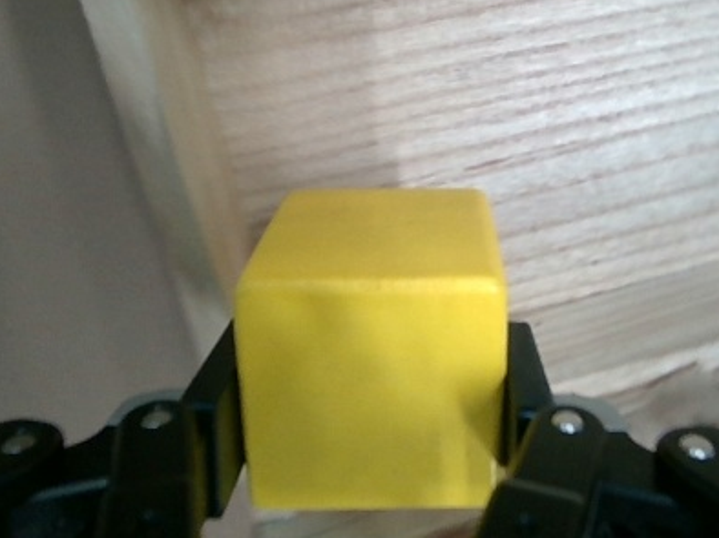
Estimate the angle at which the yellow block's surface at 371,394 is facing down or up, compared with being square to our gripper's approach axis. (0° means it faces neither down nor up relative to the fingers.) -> 3 degrees down
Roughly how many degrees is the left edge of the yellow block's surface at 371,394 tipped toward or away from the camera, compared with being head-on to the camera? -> 4 degrees away
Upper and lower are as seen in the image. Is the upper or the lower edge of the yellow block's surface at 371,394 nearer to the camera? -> Upper
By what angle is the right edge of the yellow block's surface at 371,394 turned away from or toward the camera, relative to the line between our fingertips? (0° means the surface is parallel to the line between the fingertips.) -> 1 degree away
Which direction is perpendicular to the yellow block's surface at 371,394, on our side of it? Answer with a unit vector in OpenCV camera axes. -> (-0.07, 0.39, -0.92)
